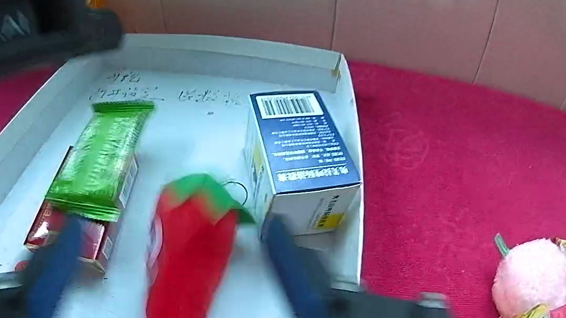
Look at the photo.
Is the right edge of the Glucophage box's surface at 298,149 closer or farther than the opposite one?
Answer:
farther
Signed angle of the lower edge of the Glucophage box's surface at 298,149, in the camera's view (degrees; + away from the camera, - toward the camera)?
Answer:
-42
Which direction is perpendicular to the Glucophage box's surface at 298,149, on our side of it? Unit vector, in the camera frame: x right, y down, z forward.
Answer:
(0.14, -0.64, -0.75)
